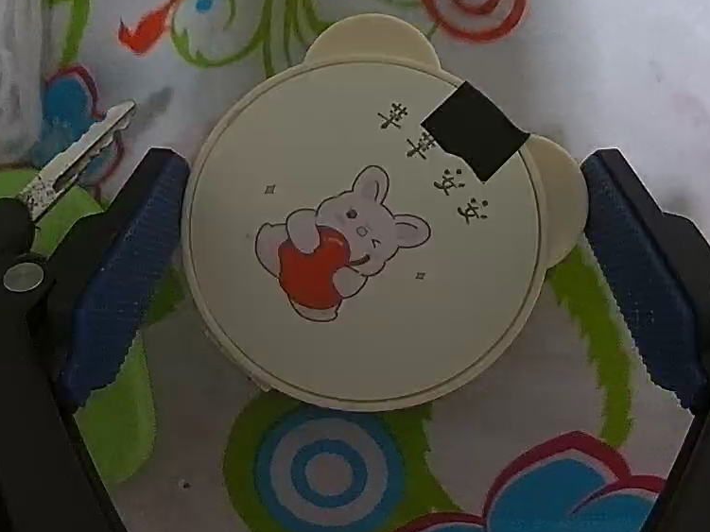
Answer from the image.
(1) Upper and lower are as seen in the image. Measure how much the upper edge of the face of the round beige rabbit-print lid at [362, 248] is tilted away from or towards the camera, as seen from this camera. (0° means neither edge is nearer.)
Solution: 4 deg towards
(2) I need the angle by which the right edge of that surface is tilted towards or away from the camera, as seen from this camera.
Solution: 6 deg towards
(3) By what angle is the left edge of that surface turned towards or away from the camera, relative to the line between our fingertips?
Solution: 4 deg away
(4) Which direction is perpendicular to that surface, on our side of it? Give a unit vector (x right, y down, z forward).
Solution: x=-0.11, y=0.09, z=-0.99
